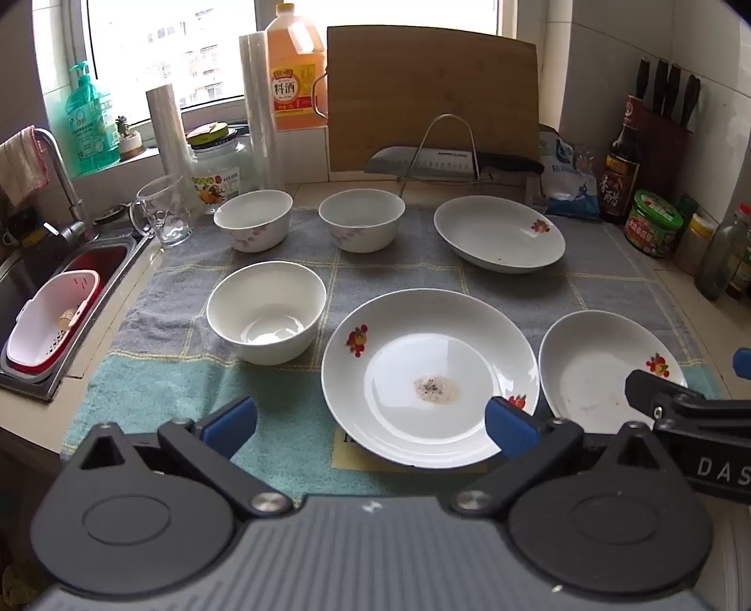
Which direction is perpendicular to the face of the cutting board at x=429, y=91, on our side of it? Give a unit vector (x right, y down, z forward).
(0.05, 0.41, -0.91)
